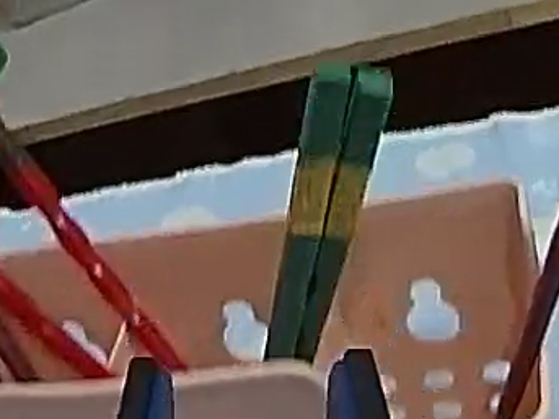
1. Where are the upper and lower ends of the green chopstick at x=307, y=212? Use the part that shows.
x=333, y=62 and x=280, y=361
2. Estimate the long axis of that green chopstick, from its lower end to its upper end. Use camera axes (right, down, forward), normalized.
[0.12, -0.78, -0.61]
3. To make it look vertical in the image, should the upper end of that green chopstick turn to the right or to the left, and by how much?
Turn it 10 deg left
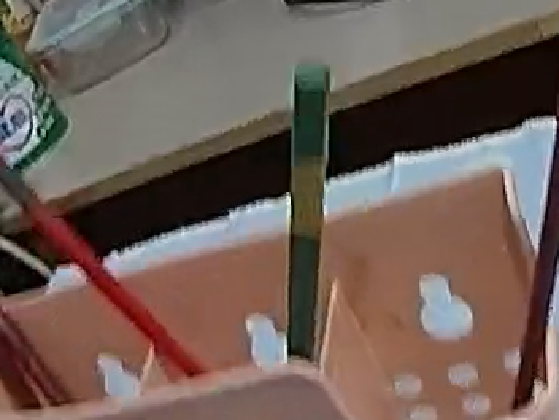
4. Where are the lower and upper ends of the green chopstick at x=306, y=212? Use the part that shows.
x=300, y=360 and x=312, y=64
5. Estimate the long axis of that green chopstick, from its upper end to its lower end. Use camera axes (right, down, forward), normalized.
[-0.01, 0.76, 0.65]
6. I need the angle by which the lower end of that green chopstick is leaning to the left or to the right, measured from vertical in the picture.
2 deg left
